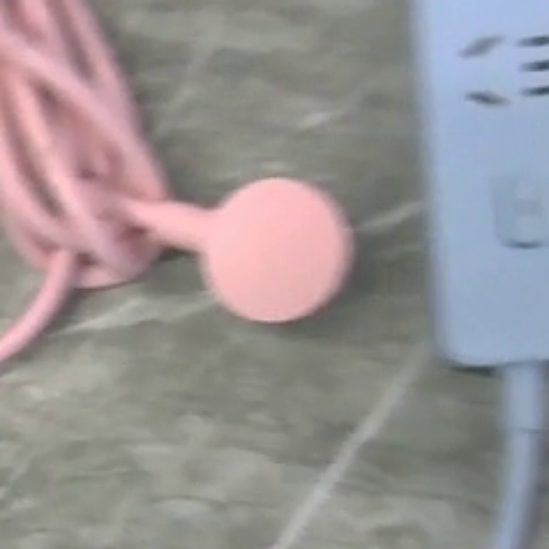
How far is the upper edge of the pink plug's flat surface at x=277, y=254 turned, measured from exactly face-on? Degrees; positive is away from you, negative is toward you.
1
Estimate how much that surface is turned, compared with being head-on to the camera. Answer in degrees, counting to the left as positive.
3
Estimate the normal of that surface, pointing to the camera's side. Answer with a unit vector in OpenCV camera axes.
[-0.05, -0.01, -1.00]
